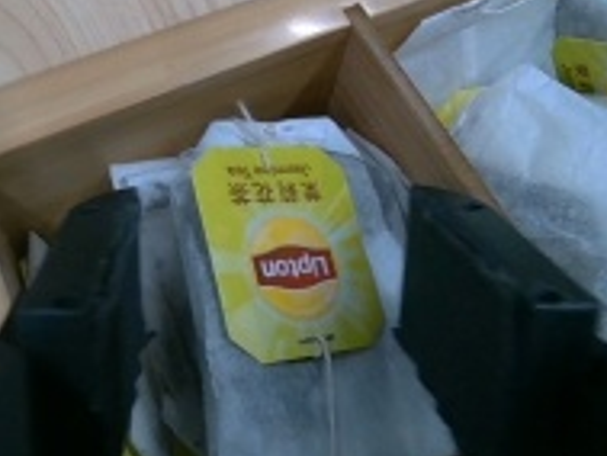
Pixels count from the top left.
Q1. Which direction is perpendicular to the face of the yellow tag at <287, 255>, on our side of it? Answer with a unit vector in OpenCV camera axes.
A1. (0.37, -0.35, -0.86)

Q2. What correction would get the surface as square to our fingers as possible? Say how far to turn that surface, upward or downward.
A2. turn it 42 deg downward

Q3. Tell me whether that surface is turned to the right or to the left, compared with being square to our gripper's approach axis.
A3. to the right

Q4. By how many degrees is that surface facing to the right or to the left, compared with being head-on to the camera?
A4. 22 deg to the right

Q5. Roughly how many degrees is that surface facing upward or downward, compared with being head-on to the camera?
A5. 19 deg upward

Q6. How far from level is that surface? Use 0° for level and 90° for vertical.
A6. 14 deg

